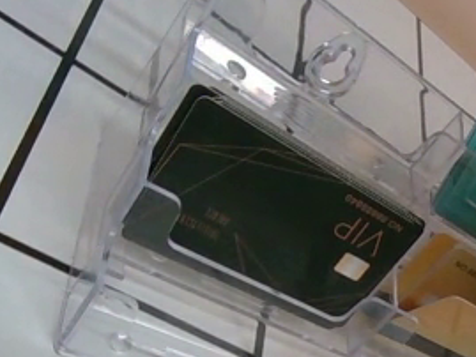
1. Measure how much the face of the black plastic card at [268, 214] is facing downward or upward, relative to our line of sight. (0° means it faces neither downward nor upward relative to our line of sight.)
Down by 27 deg
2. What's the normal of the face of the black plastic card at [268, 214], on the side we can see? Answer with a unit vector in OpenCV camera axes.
(0.08, 0.41, -0.91)
